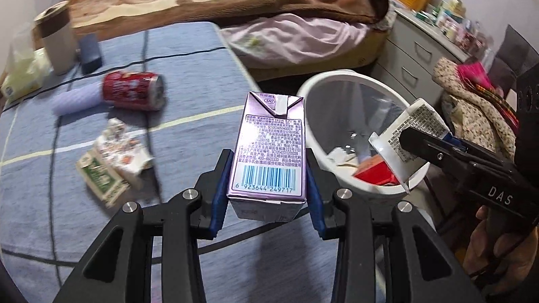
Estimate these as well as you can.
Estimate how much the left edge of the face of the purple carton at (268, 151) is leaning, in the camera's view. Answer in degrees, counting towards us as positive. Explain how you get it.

Normal (right, down, forward): [0.00, -0.50, -0.87]
Result: 0

